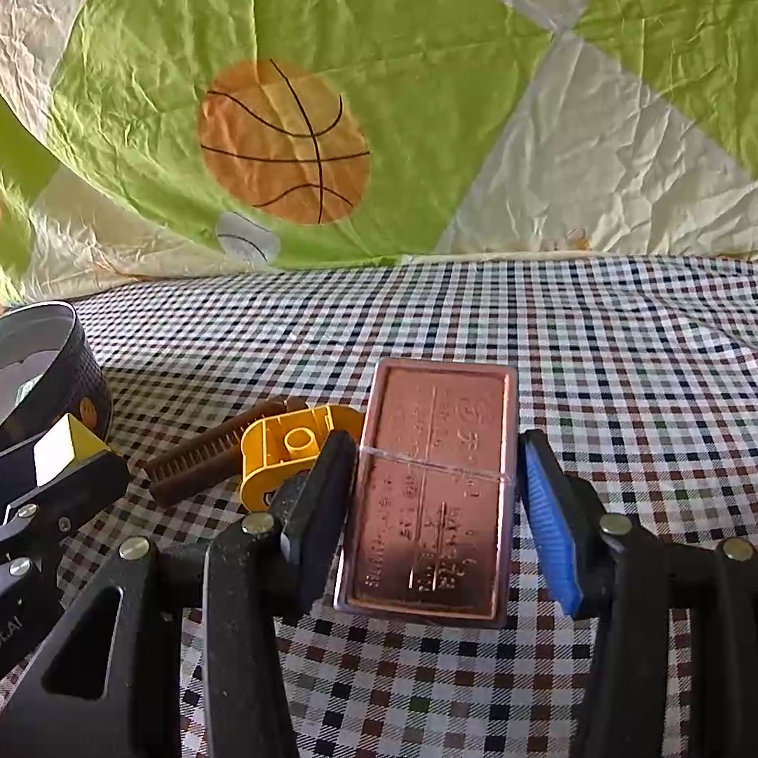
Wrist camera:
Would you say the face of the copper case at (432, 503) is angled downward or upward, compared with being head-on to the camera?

Up.

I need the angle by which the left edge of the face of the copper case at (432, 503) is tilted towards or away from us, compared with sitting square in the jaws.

Away by 2°.

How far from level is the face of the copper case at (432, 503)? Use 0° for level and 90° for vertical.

21°.

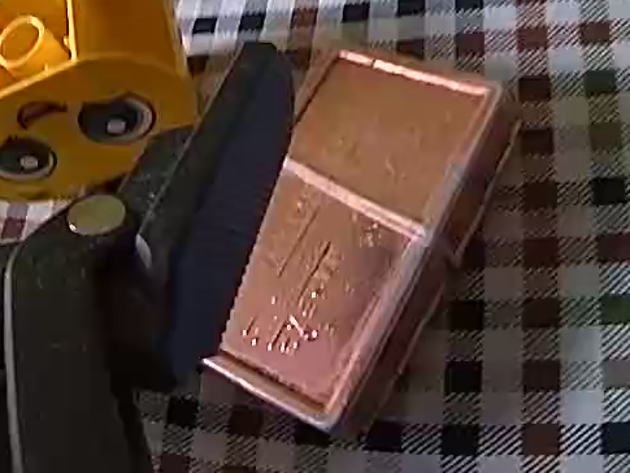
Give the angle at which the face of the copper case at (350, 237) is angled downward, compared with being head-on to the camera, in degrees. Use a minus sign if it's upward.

-23

